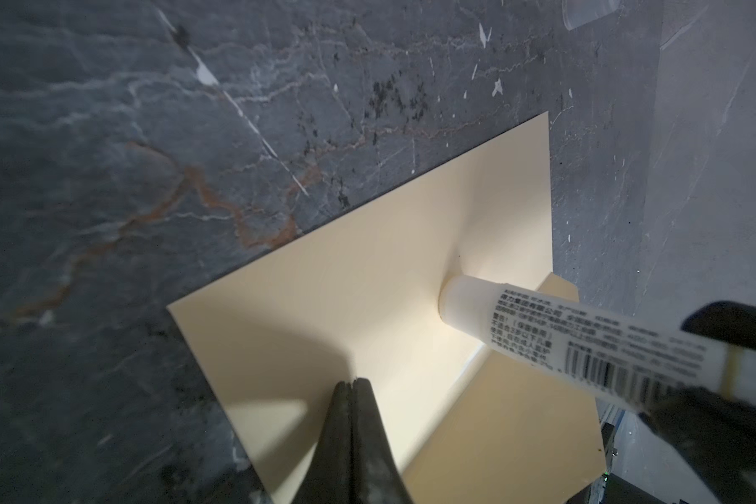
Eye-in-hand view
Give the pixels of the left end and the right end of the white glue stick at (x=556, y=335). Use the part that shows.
(x=440, y=294) and (x=755, y=405)
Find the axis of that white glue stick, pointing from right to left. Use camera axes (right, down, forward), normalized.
[-0.66, -0.16, 0.73]
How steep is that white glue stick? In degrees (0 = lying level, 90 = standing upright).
88 deg
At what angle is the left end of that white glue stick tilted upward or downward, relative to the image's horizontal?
upward by 19 deg
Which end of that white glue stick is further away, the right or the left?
the left end
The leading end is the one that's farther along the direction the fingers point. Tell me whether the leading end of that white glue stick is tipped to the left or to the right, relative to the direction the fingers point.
to the left
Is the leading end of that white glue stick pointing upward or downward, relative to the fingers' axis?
downward
